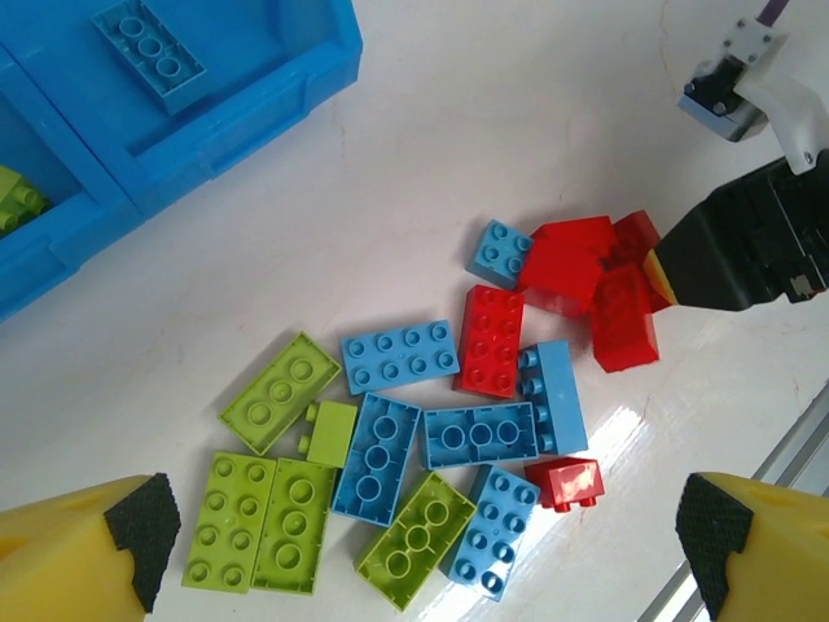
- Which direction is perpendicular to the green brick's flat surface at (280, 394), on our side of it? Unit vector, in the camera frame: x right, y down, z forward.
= x=0.21, y=-0.21, z=-0.95
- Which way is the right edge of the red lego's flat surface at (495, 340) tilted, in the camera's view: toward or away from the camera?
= away
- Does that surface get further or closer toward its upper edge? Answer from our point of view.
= further
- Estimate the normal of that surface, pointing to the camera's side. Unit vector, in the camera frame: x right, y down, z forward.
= x=0.17, y=-0.28, z=-0.95
